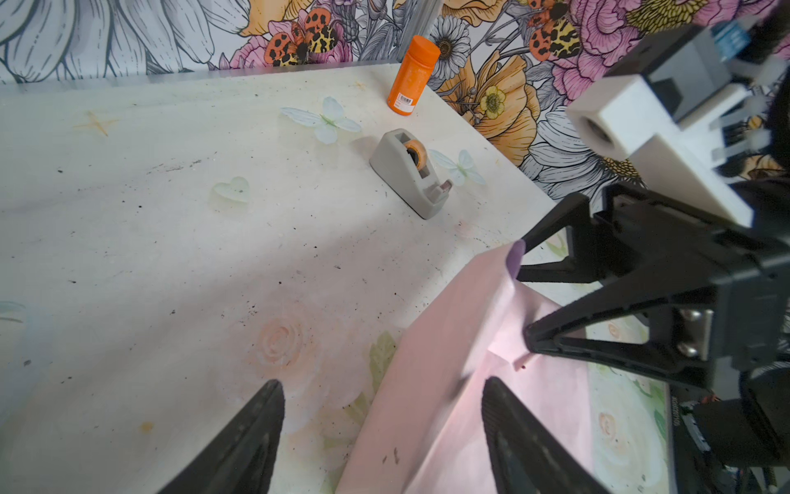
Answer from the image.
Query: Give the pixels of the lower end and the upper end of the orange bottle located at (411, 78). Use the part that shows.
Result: (396, 112) and (429, 40)
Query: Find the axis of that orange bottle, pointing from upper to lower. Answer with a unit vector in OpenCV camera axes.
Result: [-0.42, 0.56, 0.71]
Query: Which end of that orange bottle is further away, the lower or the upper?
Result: lower
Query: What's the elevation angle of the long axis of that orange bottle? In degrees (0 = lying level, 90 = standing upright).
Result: 88 deg
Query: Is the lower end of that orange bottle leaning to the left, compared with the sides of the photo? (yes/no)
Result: yes
